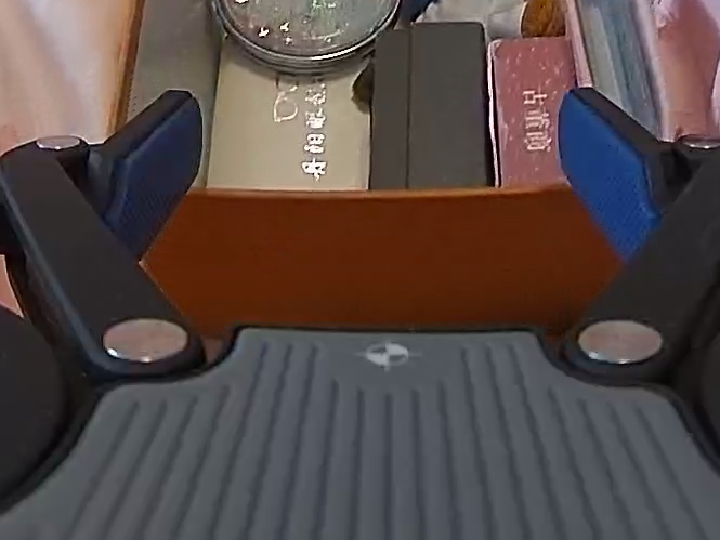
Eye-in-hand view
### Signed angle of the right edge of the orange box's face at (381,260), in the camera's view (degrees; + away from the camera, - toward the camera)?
0

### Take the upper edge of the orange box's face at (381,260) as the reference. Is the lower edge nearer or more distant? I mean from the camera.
More distant.

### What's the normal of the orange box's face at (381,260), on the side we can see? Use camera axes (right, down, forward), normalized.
[-0.01, 0.93, -0.37]

